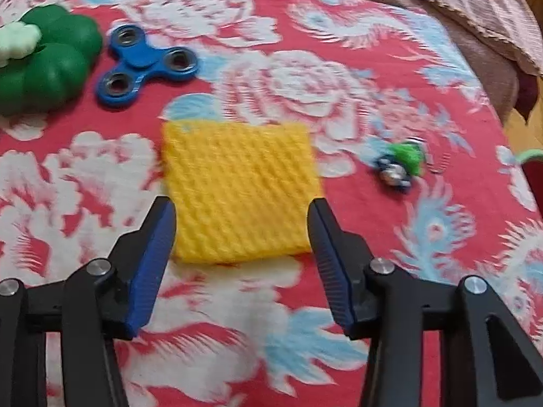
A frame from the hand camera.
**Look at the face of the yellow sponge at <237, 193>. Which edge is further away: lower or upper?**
The upper edge

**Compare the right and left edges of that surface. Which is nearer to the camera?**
The left edge

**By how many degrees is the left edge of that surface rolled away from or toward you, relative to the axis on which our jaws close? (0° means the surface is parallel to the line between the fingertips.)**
Toward me by 10 degrees

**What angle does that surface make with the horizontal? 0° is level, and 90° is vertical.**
2 degrees

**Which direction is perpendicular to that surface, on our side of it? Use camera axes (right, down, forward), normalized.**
(0.26, -0.32, -0.91)

